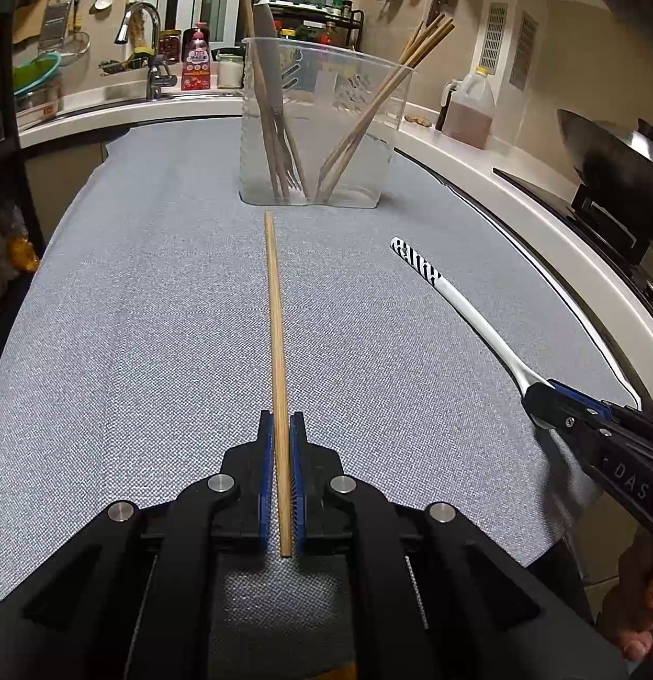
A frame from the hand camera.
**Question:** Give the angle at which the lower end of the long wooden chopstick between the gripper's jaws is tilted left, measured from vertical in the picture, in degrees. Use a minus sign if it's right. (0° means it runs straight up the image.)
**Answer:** -3

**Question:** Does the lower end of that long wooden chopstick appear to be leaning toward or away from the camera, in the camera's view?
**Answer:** toward

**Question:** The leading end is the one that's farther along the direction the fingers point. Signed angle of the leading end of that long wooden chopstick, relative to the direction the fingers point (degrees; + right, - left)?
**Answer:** -3

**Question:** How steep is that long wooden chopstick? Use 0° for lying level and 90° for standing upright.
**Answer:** 1°

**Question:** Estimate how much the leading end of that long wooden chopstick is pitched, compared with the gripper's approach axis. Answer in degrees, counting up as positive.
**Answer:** 32

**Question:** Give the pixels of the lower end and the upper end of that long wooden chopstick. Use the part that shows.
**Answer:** (x=288, y=556) and (x=270, y=211)

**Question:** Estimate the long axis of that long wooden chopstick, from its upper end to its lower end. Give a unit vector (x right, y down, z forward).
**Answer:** (0.14, 0.74, -0.66)

